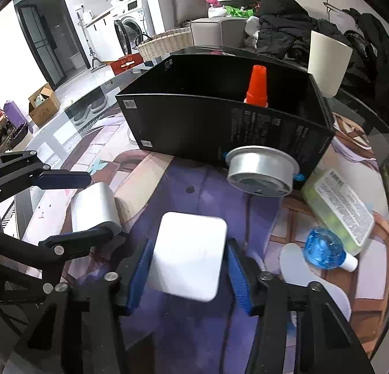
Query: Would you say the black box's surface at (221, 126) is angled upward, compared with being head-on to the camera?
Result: No.
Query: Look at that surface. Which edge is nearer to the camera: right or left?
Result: Right.
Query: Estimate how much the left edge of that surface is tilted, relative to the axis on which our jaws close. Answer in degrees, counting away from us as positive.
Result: 22
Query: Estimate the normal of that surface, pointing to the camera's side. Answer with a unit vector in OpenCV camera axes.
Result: (-0.36, 0.81, -0.47)
